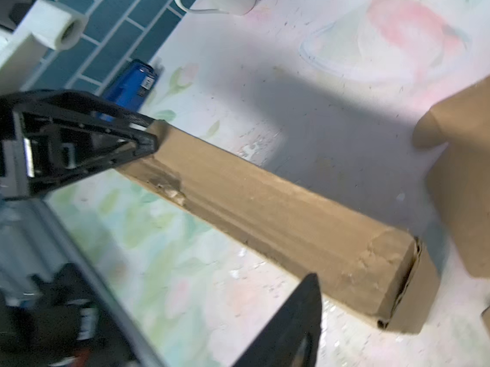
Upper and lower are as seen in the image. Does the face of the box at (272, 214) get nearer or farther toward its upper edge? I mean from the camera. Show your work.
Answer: Normal (right, down, forward): [-0.49, -0.51, -0.70]
Result: Farther
